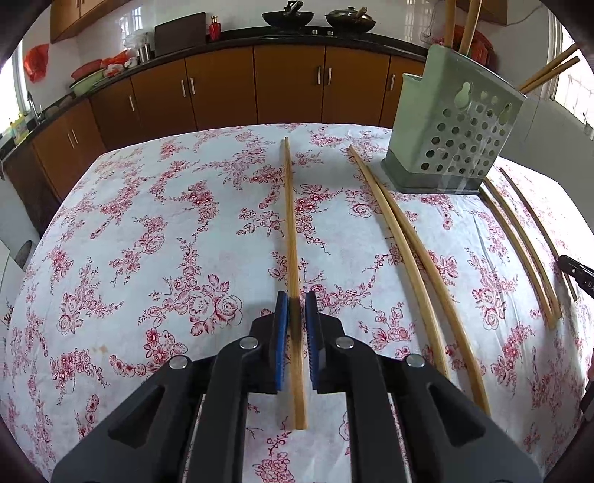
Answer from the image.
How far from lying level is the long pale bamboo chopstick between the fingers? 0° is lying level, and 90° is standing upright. 1 degree
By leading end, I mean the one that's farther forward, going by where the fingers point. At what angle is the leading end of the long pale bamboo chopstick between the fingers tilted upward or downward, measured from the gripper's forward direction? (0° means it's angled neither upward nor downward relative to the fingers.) upward by 35 degrees
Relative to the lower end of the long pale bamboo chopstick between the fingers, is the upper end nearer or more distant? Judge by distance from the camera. more distant
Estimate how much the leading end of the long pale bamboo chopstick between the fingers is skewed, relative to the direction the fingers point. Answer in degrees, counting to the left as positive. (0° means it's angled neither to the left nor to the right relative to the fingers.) 3
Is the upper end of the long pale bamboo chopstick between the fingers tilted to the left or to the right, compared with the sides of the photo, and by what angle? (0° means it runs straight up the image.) to the left by 3 degrees
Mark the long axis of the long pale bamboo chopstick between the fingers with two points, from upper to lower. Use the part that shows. (287, 137) and (300, 429)
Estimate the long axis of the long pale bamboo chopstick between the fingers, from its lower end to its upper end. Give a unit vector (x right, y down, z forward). x=-0.05, y=-0.77, z=0.63
